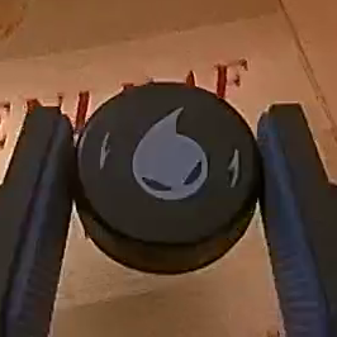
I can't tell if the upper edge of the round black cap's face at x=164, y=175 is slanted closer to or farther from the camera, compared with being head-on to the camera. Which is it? Farther from the camera
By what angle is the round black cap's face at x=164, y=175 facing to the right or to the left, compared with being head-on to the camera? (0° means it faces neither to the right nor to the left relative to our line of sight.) 2 degrees to the left
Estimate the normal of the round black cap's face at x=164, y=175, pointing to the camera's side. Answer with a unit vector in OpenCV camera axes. (-0.04, -0.30, -0.95)
